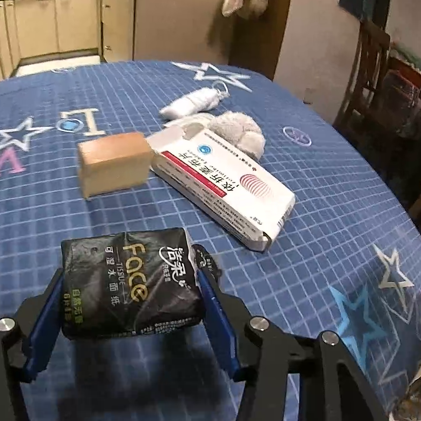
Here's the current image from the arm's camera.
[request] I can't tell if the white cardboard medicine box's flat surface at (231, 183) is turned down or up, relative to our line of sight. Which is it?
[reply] up
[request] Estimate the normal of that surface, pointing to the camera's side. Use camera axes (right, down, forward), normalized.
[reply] (0.27, -0.62, -0.74)
